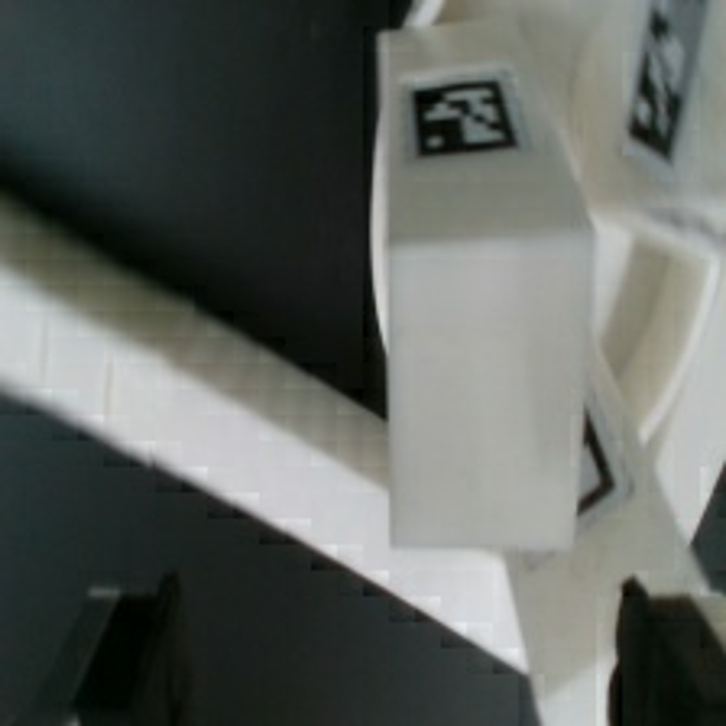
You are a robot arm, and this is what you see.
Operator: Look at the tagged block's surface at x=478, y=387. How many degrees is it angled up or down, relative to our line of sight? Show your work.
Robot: Normal (right, down, forward): (-0.02, 0.39, -0.92)
Result: down by 25 degrees
